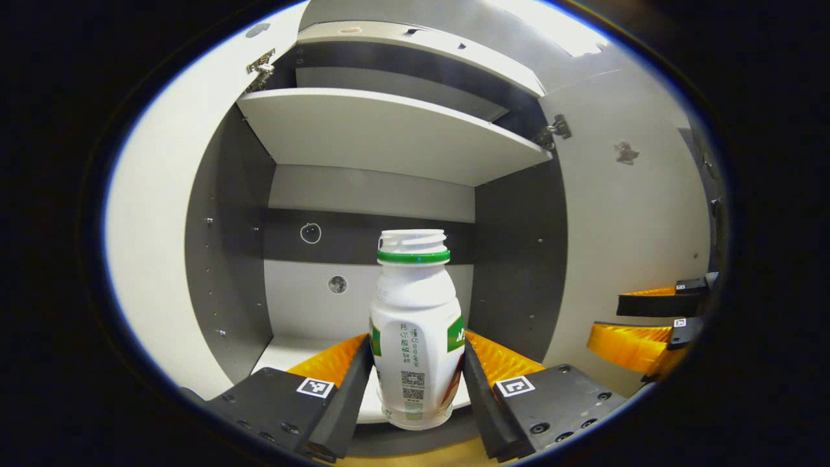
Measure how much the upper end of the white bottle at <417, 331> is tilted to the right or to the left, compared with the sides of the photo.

To the left by 1 degree.

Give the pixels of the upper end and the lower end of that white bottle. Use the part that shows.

<415, 229> and <419, 429>

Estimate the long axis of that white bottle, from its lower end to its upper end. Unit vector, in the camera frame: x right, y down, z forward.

(-0.02, -1.00, 0.07)

